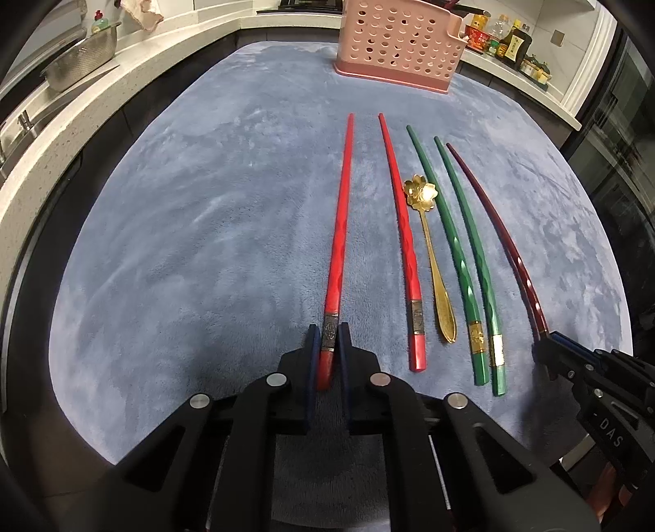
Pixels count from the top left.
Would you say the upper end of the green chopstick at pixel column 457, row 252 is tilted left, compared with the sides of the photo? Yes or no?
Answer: Yes.
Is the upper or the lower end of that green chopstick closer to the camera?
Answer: Lower.
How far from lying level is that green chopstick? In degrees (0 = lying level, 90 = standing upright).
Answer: 1 degree.
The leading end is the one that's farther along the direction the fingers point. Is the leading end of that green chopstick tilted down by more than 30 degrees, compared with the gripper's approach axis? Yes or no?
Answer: No.
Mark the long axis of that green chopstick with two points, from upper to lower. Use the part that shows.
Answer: column 407, row 125 and column 482, row 385
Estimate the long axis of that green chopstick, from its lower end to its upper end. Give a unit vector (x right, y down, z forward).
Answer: (-0.03, -0.89, 0.45)
